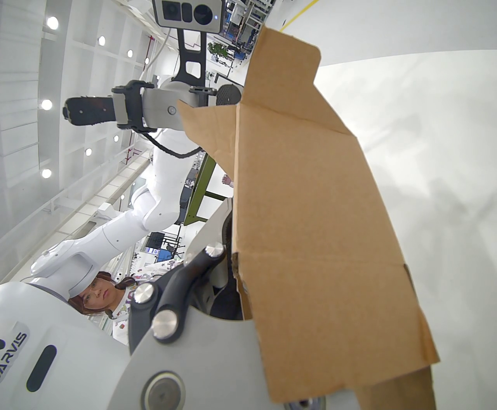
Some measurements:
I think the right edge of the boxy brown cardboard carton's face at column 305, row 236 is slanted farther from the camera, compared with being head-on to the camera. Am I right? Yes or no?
yes
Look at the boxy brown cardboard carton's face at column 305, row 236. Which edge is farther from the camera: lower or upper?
upper
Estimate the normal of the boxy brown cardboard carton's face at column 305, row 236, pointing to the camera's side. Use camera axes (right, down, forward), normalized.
[0.14, -0.39, -0.91]
